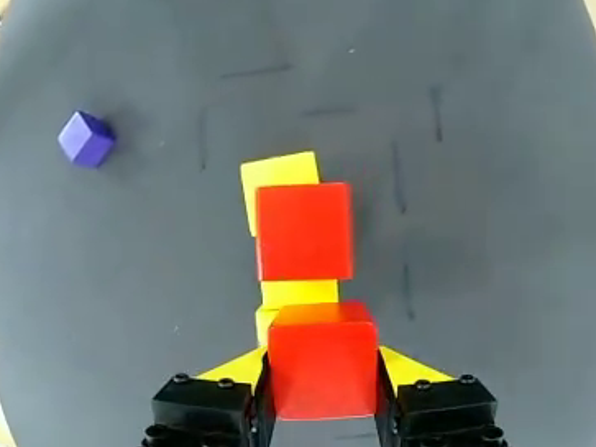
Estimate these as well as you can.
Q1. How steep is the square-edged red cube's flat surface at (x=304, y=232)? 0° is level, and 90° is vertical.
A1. 2°

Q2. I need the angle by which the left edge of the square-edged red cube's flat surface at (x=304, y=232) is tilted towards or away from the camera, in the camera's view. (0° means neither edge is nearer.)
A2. 4° away from the camera

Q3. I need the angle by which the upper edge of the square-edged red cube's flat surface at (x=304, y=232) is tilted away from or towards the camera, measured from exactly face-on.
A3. 2° towards the camera

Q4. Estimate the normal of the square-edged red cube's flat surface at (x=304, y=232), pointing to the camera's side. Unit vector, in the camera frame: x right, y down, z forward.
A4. [-0.09, 0.01, -1.00]

